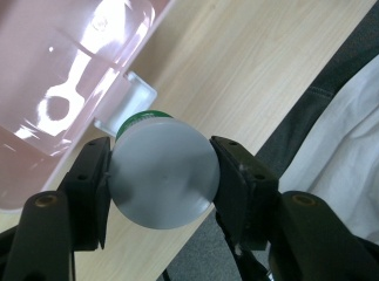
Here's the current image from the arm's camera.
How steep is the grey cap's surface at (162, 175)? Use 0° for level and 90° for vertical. 6°.
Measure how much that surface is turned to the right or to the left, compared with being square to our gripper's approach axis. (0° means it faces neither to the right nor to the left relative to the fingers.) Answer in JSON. {"direction": "right", "degrees": 2}
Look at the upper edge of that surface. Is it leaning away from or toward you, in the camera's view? Toward.
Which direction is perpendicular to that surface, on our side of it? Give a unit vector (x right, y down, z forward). x=0.23, y=0.14, z=-0.96
